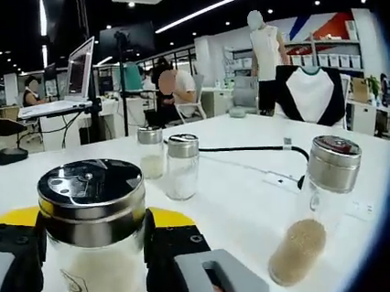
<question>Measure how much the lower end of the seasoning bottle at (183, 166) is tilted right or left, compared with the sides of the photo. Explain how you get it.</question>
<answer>Ends: lower (179, 199); upper (185, 133)
Result: Left by 5 deg.</answer>
